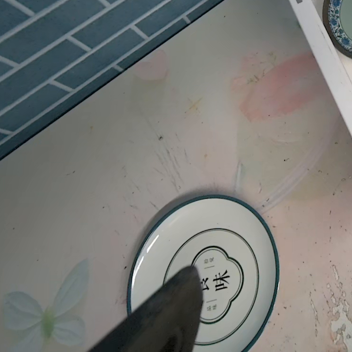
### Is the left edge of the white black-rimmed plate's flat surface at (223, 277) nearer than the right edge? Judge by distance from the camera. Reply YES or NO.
NO

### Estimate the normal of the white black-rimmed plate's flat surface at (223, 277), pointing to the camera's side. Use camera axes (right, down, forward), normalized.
x=-0.50, y=-0.13, z=-0.86

